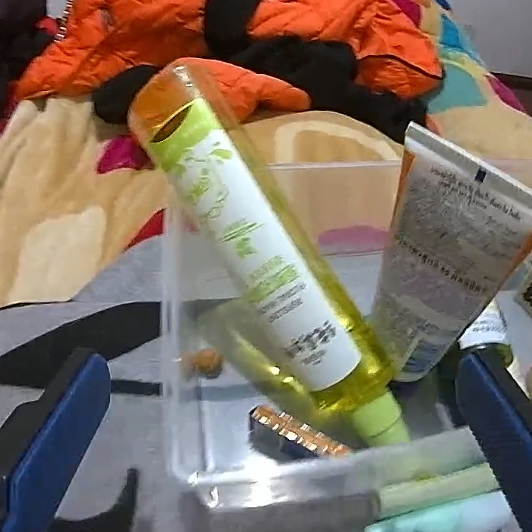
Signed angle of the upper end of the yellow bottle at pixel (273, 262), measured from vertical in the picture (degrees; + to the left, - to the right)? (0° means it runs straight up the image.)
33
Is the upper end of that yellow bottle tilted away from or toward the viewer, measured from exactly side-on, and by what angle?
4 degrees away
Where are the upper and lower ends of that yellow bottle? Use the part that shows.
(154, 75) and (397, 447)
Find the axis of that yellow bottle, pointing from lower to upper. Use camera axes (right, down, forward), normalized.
x=-0.54, y=-0.84, z=0.07
